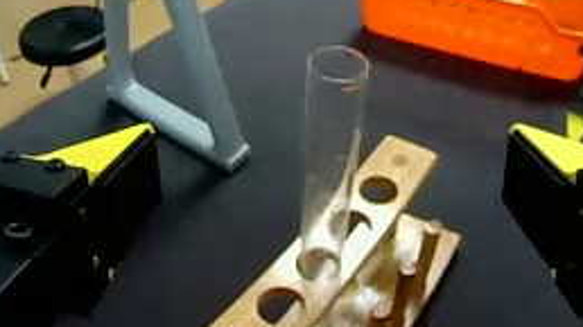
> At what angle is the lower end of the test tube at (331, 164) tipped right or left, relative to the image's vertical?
7 degrees left
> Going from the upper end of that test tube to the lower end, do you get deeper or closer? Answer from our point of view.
deeper
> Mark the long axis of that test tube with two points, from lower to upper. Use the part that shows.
(317, 281) and (345, 46)
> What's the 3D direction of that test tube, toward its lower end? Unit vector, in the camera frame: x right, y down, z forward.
x=-0.03, y=0.68, z=0.73
